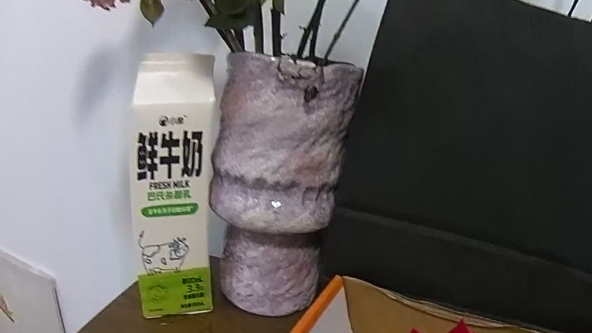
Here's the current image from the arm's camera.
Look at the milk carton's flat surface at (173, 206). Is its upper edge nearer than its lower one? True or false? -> True.
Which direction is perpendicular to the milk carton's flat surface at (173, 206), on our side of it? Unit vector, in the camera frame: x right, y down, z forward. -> (0.28, 0.26, -0.93)
